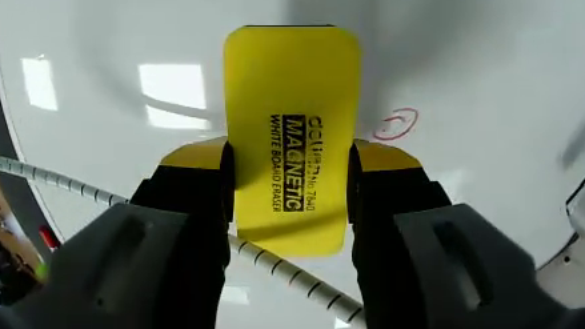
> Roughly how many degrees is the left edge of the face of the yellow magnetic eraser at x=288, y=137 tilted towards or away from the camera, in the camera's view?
1° away
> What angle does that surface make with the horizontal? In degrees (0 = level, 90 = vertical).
5°
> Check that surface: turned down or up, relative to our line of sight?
down
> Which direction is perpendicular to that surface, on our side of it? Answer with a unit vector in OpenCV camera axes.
(0.00, 0.49, -0.87)
